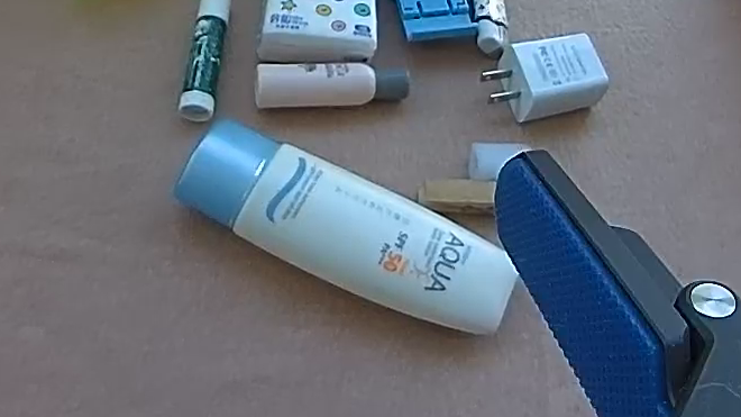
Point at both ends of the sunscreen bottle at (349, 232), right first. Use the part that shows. (509, 305) and (192, 151)
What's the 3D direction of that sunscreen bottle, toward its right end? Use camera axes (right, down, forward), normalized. x=0.89, y=0.45, z=0.04
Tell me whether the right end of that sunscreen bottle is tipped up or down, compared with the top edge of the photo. down
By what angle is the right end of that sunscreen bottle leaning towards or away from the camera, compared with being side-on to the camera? away by 2 degrees
